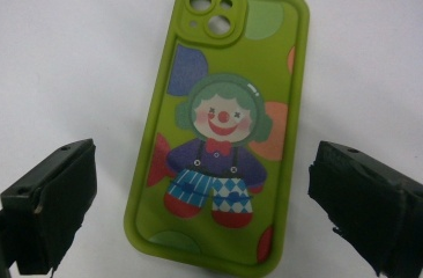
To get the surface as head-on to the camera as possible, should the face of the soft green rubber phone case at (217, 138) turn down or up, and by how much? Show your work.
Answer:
Normal (right, down, forward): [0.05, -0.19, -0.98]
Result: Turn it 11° down
